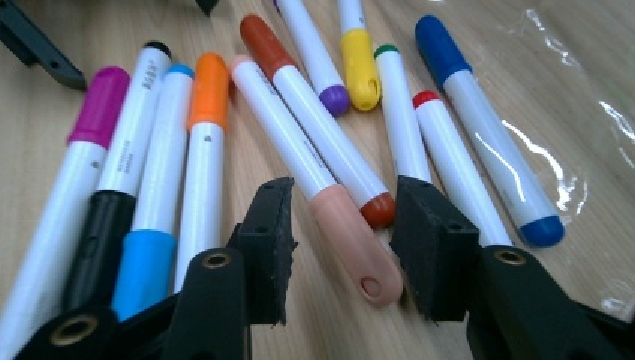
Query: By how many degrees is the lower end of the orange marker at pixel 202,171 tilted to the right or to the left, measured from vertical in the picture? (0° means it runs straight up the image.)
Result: Left by 5 deg.
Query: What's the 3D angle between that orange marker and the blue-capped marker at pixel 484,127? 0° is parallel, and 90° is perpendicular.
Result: 9 deg.
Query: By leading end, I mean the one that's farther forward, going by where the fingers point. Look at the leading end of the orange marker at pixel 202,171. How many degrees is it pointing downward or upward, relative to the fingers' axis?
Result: Up by 46 deg.
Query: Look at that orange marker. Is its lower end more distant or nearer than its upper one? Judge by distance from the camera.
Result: Nearer.
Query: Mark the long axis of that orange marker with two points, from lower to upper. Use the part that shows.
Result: 192,289 and 214,53
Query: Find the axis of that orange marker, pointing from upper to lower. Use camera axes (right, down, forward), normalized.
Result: [0.07, 0.89, -0.44]
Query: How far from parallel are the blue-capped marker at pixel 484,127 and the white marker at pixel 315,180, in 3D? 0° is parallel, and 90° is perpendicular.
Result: 16 deg.
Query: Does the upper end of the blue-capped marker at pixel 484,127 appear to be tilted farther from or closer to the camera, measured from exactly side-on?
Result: Farther.
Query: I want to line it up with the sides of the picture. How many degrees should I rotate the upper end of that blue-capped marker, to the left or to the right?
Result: Turn it right by 30 deg.
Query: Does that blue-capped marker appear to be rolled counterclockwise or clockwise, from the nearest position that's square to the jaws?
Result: CCW.
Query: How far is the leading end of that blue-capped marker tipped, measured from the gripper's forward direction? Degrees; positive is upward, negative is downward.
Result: 45
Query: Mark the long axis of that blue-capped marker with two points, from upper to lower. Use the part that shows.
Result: 421,18 and 550,244
